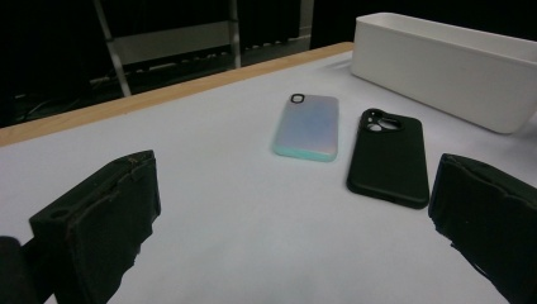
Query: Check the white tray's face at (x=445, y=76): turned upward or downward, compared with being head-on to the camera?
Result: Down.
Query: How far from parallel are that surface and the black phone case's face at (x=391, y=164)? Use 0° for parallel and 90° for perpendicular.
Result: 87°.
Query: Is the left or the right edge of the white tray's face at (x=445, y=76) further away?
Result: Left.
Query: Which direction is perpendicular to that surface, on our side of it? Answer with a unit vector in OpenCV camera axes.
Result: (-0.79, 0.41, -0.46)
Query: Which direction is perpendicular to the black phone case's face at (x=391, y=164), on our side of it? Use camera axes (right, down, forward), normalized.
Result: (0.01, -0.78, -0.62)
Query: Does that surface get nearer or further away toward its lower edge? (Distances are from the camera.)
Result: Nearer.
